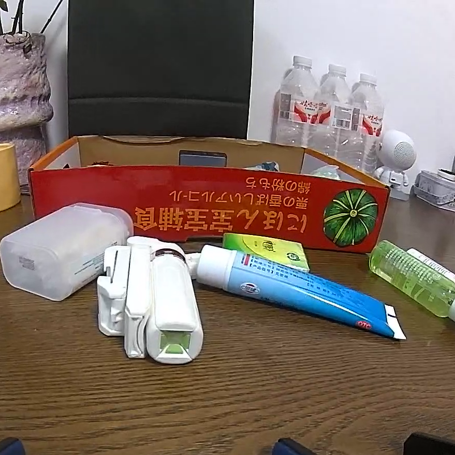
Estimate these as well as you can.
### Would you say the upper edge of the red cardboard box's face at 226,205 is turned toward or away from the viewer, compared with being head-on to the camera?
Toward.

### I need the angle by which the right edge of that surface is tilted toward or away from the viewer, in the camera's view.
11° away.

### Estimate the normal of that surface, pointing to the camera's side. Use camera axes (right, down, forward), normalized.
x=0.17, y=0.39, z=-0.90

